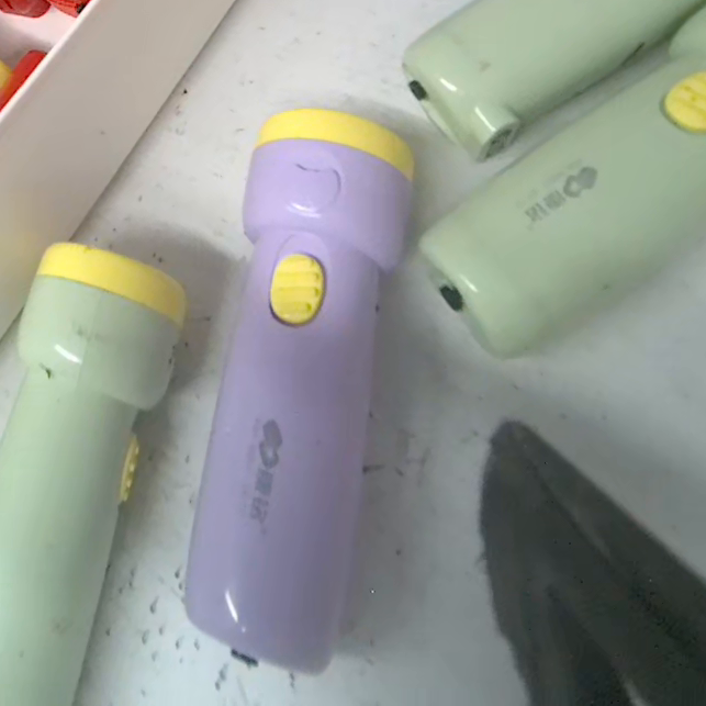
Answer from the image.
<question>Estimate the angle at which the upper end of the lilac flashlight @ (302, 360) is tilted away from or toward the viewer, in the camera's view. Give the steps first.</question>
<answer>Ends: upper (342, 113); lower (254, 661)
Axis, lower to upper (right, down, forward): [0.19, -0.96, 0.19]
Result: Away by 10°.</answer>
